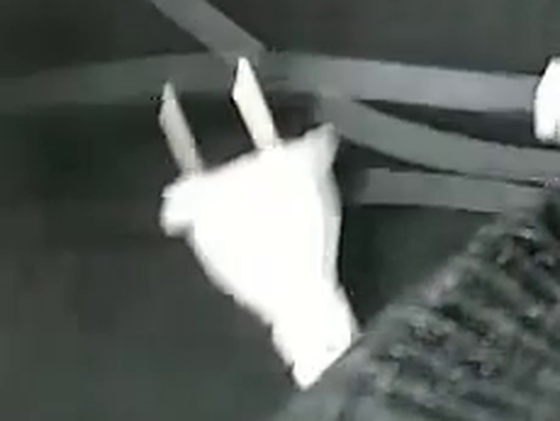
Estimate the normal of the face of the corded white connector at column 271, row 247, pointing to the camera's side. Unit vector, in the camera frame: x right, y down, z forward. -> x=-0.39, y=0.08, z=-0.92
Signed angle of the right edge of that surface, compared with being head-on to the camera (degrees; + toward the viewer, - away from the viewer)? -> 23
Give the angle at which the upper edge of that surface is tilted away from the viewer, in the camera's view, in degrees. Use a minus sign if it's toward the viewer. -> -7
